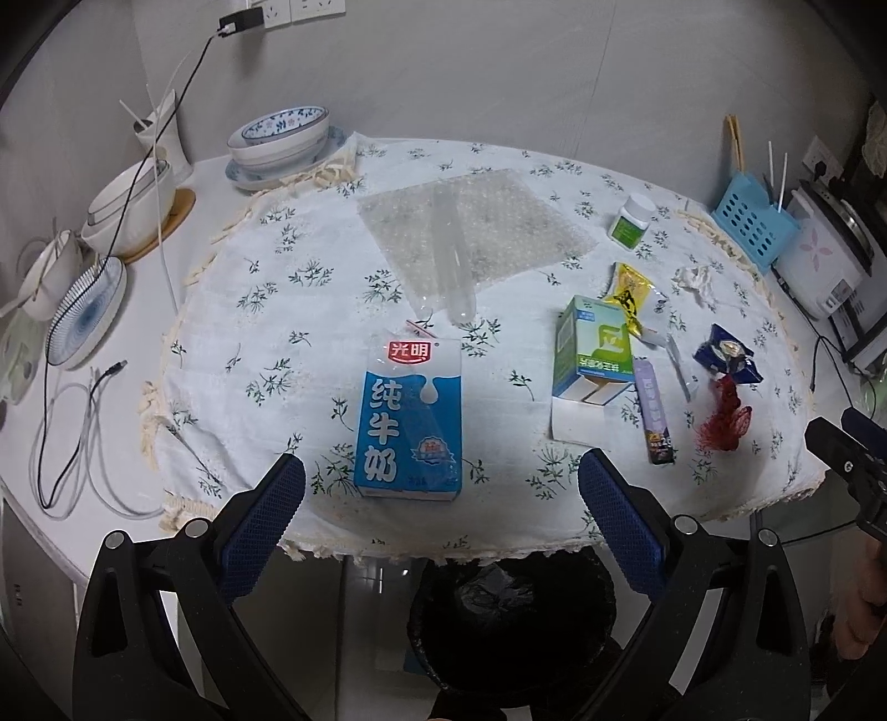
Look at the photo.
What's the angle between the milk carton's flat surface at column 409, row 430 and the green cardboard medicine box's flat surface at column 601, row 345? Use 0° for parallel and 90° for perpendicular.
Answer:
5 degrees
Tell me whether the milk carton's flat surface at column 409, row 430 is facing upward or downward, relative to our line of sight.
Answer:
up
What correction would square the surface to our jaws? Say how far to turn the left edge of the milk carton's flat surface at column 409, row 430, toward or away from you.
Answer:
turn it 4 degrees away from me
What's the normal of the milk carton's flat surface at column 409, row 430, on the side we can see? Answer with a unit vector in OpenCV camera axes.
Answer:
[0.09, -0.52, -0.85]
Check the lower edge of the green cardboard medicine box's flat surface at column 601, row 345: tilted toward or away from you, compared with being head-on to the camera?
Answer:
toward
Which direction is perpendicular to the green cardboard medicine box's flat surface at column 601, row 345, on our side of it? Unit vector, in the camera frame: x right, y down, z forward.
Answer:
[0.02, -0.48, -0.88]
